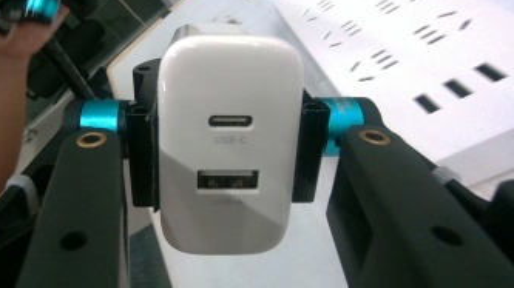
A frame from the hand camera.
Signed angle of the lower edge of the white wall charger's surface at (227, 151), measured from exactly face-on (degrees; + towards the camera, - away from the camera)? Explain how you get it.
Normal (right, down, forward): (0.22, 0.37, -0.90)
Result: -23
